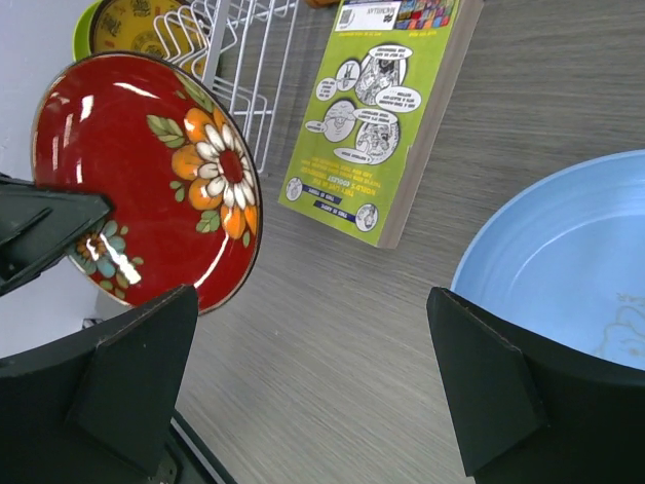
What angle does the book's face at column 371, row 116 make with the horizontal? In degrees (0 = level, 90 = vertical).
1 deg.
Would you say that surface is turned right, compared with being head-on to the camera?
No.
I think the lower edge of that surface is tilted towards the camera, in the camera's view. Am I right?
Yes.
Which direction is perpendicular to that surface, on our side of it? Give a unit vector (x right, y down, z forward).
[-0.67, -0.10, -0.73]
